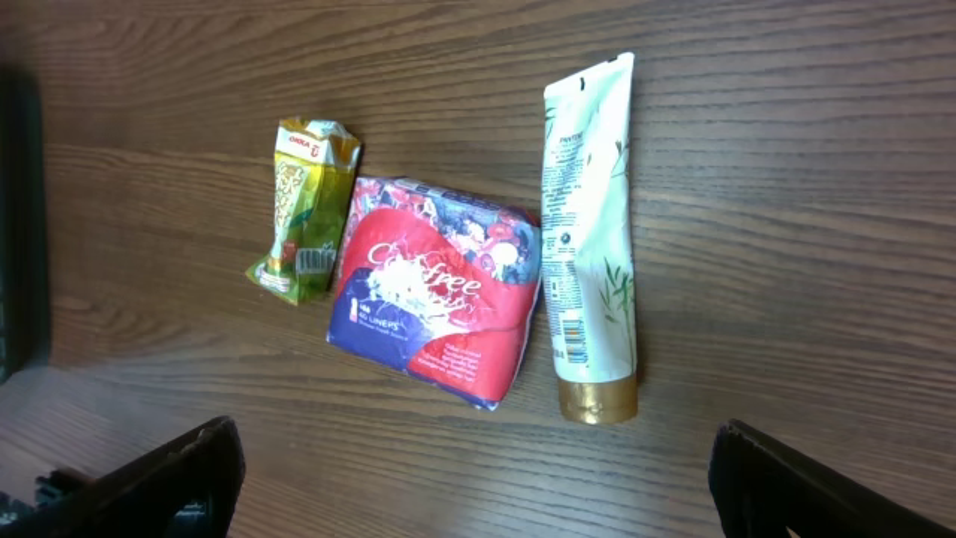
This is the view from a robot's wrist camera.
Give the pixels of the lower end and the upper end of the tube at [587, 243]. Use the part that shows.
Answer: [596, 423] and [577, 60]
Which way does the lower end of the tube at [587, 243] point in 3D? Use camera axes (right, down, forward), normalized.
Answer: [0.05, 1.00, -0.01]
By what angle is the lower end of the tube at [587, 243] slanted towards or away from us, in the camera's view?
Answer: towards by 3 degrees
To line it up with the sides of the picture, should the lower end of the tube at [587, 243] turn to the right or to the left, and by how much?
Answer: turn it left by 3 degrees
